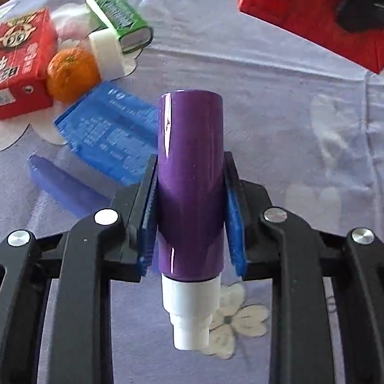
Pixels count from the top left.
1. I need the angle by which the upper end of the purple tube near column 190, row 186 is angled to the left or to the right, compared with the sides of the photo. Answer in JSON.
{"direction": "left", "degrees": 1}
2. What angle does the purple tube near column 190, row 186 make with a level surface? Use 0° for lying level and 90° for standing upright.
29°
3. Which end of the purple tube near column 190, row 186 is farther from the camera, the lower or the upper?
Lower
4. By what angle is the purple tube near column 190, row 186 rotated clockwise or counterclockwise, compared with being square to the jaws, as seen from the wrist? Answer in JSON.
{"direction": "CCW", "degrees": 1}
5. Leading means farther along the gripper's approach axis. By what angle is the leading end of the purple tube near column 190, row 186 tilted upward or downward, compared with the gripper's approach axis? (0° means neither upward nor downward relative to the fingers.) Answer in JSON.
{"direction": "up", "degrees": 63}
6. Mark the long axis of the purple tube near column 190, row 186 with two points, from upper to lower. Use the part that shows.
column 189, row 90 and column 192, row 281
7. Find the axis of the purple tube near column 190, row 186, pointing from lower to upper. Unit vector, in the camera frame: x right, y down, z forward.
[-0.02, -0.99, -0.14]
